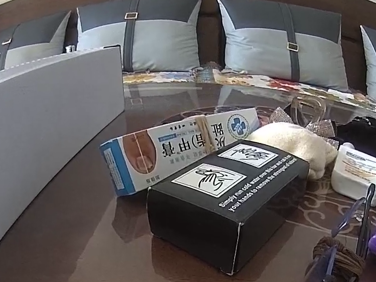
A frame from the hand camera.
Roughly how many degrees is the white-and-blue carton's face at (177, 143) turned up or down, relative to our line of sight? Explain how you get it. Normal (right, down, forward): [0.53, -0.21, -0.82]
Result: 14° up
